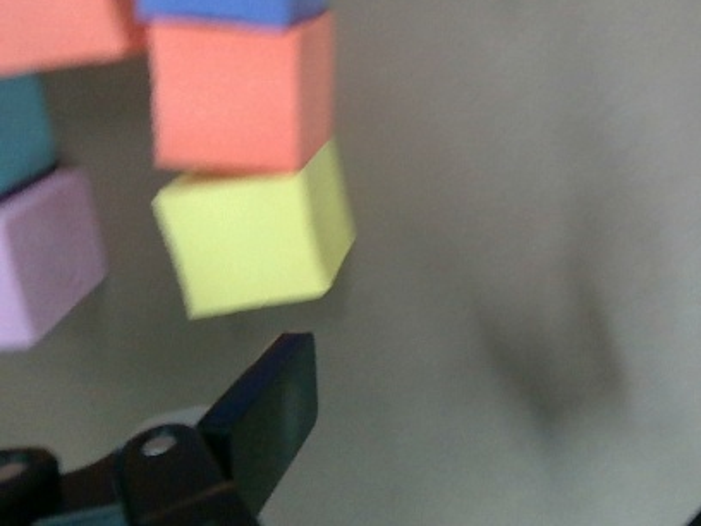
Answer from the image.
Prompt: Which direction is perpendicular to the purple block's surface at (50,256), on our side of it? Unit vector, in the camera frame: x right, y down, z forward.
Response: x=0.97, y=-0.06, z=-0.22

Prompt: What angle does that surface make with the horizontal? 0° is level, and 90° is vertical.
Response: 88°

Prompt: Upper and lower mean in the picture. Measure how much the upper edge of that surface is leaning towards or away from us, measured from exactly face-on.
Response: away by 4°

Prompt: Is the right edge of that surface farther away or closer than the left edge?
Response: farther away

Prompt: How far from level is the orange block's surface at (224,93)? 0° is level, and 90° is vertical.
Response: 2°

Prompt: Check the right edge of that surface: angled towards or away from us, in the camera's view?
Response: towards

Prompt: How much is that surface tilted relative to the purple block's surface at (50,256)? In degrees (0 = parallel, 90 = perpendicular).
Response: 89°

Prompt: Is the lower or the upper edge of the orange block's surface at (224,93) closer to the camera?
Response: upper

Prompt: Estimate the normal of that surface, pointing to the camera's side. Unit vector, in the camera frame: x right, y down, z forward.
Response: x=-0.18, y=0.45, z=-0.88

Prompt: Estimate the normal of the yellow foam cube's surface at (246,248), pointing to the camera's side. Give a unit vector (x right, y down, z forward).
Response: x=-0.17, y=0.46, z=-0.87

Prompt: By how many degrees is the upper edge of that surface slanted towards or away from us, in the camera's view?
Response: towards by 27°

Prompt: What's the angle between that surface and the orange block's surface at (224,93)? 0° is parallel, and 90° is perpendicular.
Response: 1°

